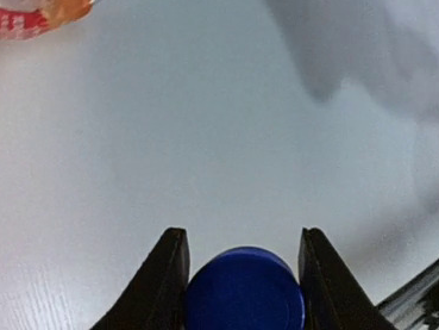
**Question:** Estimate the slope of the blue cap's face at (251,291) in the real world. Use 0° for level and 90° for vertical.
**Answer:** 43 degrees

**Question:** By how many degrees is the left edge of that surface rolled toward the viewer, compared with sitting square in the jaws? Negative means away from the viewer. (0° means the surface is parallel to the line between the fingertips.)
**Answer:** 0

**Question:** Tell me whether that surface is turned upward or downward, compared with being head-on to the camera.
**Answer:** Up

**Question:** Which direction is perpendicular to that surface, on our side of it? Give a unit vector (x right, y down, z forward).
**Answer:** (-0.04, -0.46, -0.89)

